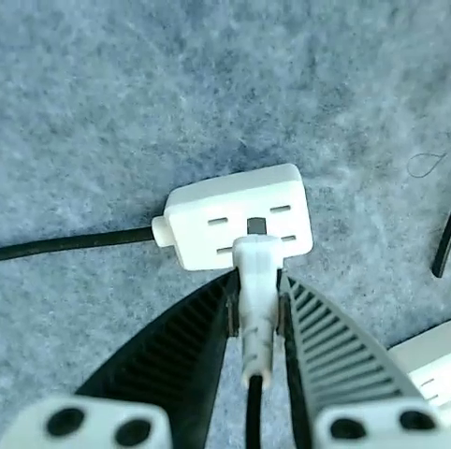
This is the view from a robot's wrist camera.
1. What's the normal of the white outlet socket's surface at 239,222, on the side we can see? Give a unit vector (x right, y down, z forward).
[0.04, 0.45, -0.89]
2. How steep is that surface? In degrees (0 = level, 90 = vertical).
6°
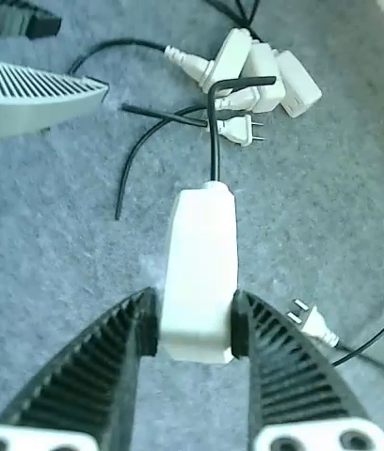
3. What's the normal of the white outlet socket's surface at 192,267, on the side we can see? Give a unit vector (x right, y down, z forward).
[-0.02, -0.67, -0.74]
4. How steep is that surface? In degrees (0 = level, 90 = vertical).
36°
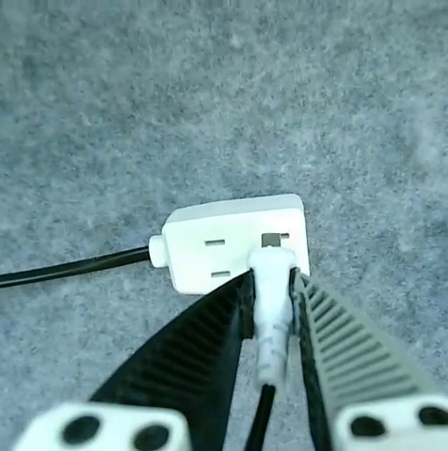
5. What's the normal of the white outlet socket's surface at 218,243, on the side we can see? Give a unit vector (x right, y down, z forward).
[-0.23, 0.35, -0.91]
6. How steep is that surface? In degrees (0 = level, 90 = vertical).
4°
